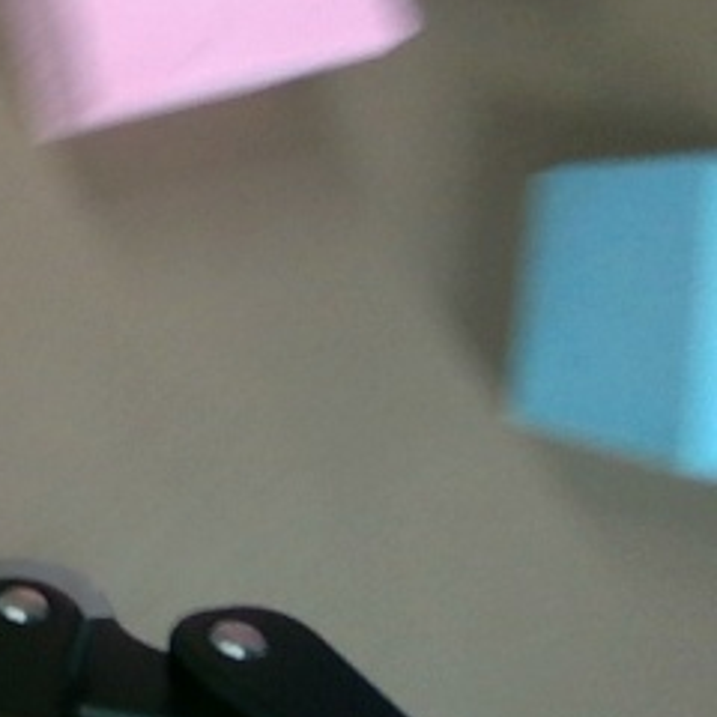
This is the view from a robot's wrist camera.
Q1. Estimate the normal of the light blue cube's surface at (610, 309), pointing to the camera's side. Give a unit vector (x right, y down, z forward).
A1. x=-0.90, y=-0.13, z=-0.41

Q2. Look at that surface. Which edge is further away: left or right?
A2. The left edge

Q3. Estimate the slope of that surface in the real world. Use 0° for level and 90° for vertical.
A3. 90°

